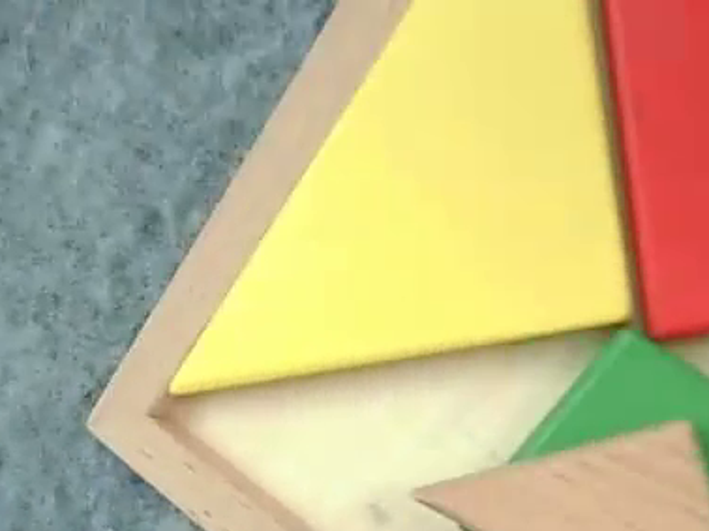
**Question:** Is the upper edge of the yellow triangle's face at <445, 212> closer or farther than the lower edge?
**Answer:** Farther

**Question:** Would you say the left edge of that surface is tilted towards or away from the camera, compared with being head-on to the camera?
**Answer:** Away from the camera

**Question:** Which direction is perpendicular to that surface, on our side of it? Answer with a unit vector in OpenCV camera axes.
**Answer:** [-0.24, -0.10, -0.97]

